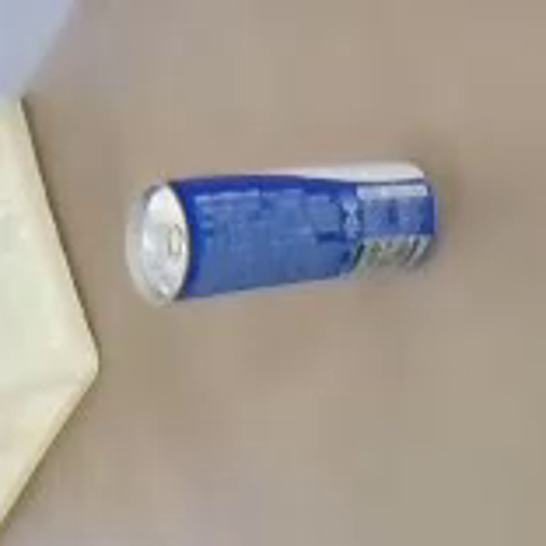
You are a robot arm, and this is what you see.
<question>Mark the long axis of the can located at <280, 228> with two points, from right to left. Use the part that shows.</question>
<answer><435, 215> and <126, 248></answer>
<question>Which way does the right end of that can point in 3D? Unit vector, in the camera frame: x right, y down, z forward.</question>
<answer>x=0.87, y=-0.09, z=0.48</answer>
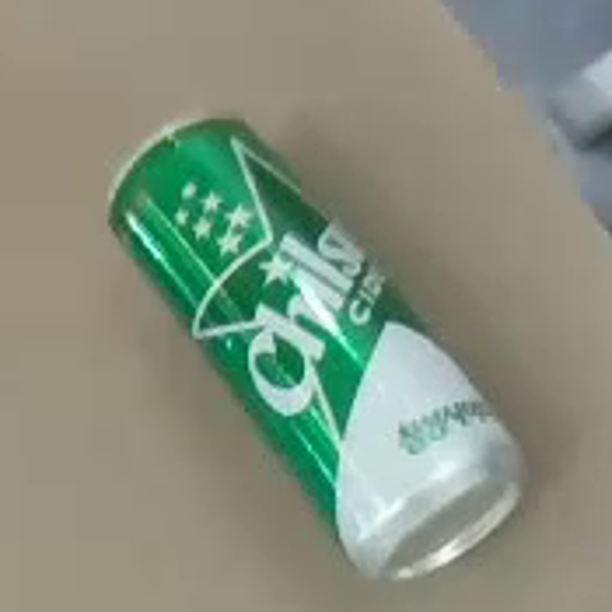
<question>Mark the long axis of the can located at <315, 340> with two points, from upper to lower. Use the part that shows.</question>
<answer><155, 137> and <465, 552></answer>
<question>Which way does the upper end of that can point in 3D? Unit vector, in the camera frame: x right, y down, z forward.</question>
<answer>x=-0.53, y=-0.71, z=0.47</answer>
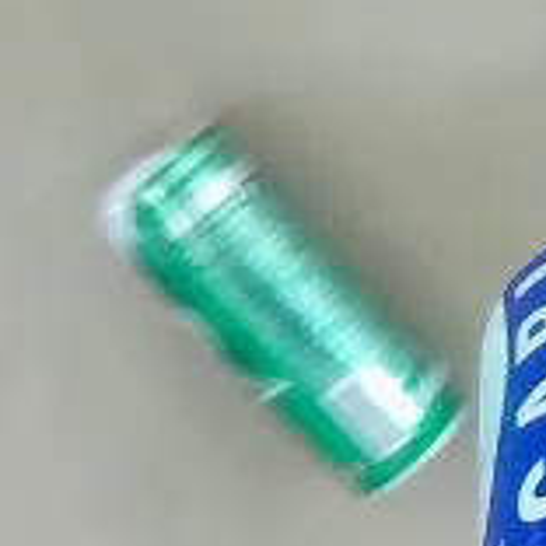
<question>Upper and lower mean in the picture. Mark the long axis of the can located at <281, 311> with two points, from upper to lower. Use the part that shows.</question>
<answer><145, 156> and <421, 463></answer>
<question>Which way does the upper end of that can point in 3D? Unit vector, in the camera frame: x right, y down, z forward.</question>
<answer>x=-0.67, y=-0.74, z=-0.10</answer>
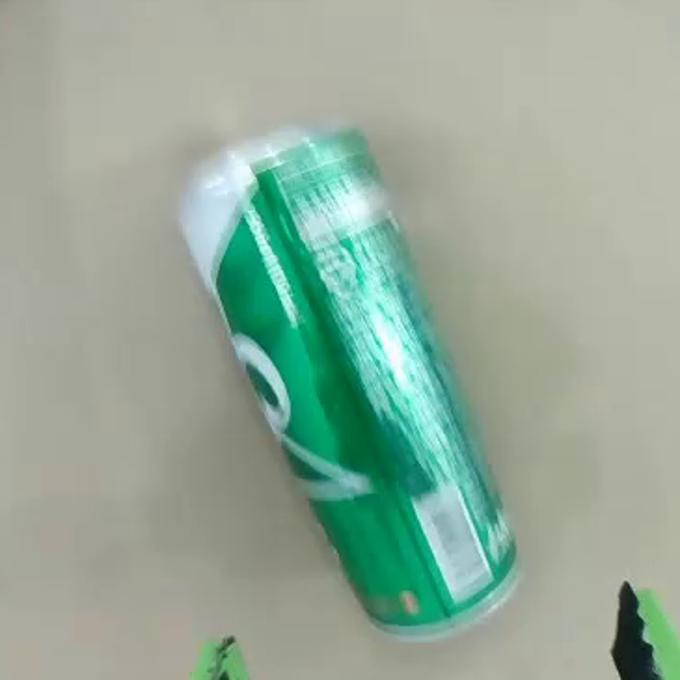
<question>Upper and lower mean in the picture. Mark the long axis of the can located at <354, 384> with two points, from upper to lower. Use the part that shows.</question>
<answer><254, 137> and <456, 629></answer>
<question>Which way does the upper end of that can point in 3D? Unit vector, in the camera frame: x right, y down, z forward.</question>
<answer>x=-0.37, y=-0.91, z=-0.17</answer>
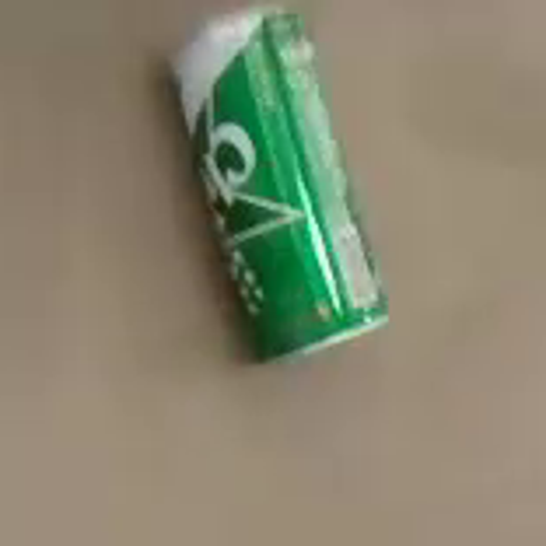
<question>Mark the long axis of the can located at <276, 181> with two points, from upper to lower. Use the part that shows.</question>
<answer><229, 16> and <328, 346></answer>
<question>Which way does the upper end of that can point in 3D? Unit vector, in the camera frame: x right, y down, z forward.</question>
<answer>x=-0.32, y=-0.95, z=0.02</answer>
